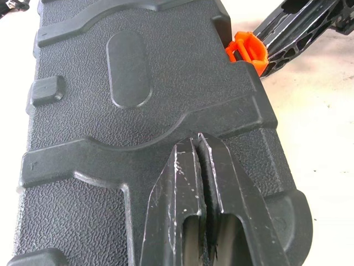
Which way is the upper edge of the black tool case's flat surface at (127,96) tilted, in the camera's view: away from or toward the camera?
away from the camera
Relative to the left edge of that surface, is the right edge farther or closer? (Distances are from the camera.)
closer
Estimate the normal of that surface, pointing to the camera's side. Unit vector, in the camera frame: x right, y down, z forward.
(-0.16, -0.45, -0.88)
